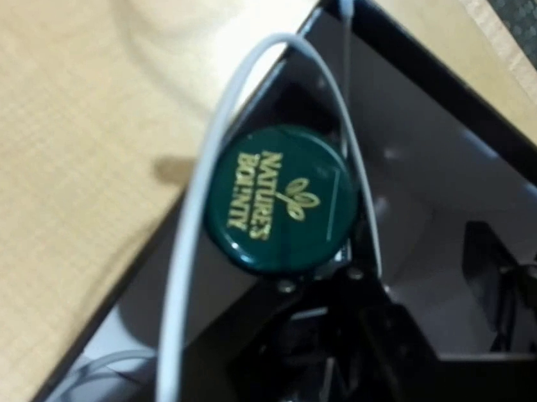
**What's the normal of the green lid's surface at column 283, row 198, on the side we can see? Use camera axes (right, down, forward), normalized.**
(0.02, -0.28, -0.96)

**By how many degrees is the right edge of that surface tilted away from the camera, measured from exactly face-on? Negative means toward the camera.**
3

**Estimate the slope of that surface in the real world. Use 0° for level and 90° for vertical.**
18 degrees.

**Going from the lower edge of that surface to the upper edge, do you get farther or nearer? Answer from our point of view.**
Farther.

